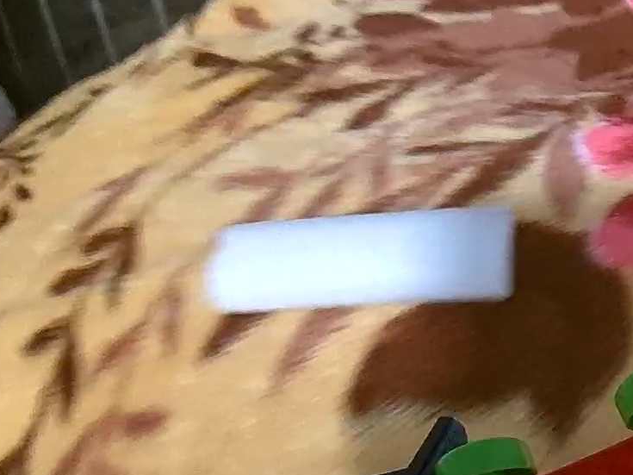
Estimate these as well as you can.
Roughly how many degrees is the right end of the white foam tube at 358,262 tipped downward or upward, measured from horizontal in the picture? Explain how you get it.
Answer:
Ends: right 514,254; left 205,273
Result: up by 3°
